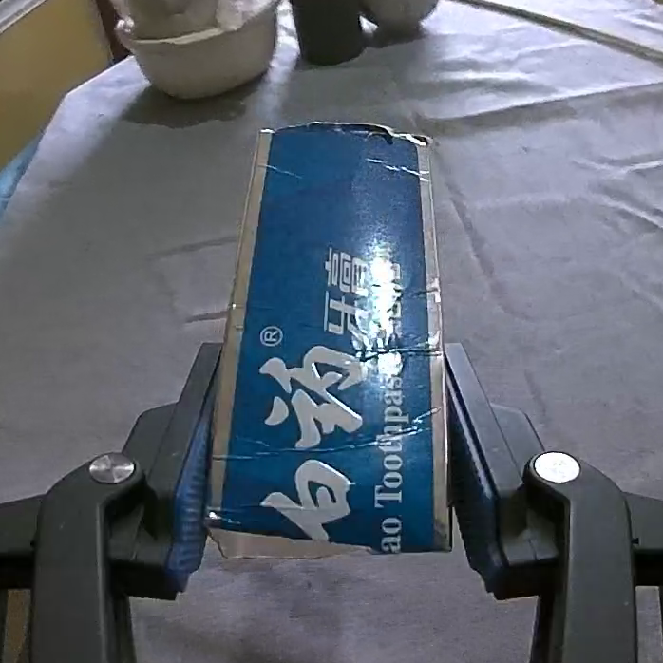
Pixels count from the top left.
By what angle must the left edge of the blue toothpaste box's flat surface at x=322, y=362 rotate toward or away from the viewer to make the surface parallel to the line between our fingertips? Turn it toward the viewer by 3°
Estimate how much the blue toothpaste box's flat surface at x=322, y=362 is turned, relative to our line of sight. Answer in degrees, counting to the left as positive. 2
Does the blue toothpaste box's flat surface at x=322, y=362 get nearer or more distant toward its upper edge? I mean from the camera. More distant
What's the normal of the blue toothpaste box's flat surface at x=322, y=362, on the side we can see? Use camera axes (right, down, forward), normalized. x=-0.03, y=-0.45, z=-0.89
